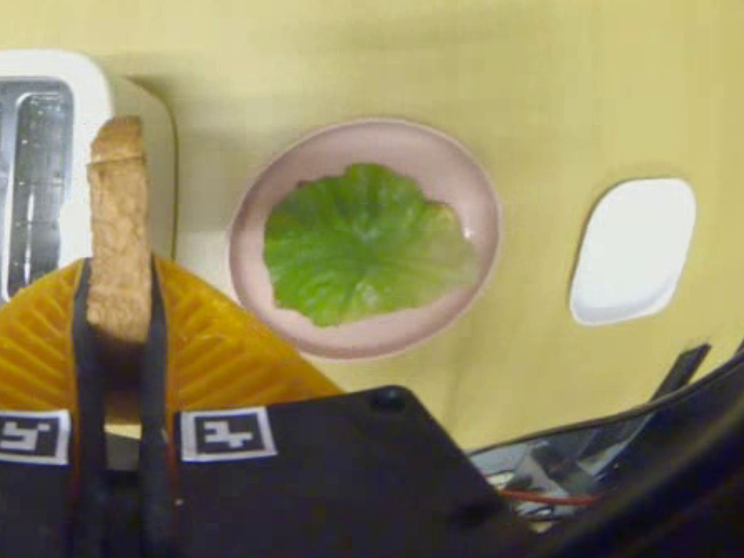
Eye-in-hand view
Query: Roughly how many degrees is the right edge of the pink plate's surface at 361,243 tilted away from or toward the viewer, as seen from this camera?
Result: Away from the viewer by 9 deg
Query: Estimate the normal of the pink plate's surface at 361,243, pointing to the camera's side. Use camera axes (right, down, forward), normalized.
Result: x=0.17, y=0.20, z=-0.97
